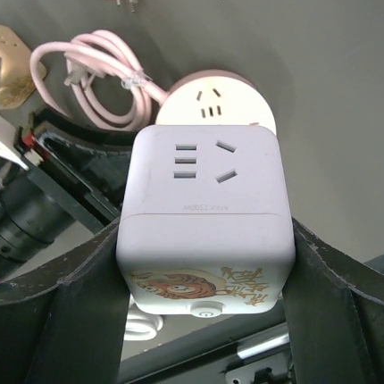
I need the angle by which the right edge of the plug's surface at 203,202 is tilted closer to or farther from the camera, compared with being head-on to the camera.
2° closer to the camera
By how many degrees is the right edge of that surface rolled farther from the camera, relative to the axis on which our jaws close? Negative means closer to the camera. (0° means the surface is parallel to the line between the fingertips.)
-1
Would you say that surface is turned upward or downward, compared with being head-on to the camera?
upward
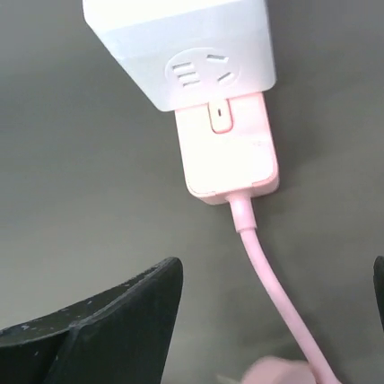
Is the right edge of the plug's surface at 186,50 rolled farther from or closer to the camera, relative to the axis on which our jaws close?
farther from the camera
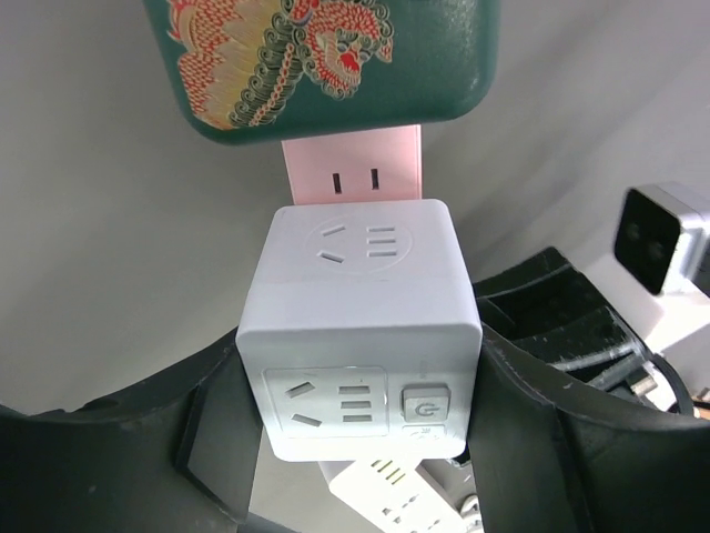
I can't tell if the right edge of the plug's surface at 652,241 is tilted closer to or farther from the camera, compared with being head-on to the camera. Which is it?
closer to the camera
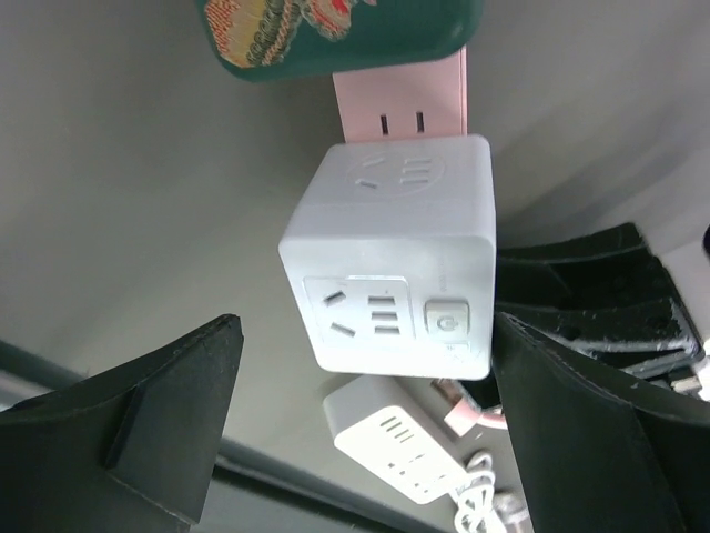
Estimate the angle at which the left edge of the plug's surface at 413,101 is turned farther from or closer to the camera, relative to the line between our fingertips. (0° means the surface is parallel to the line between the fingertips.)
6° farther from the camera
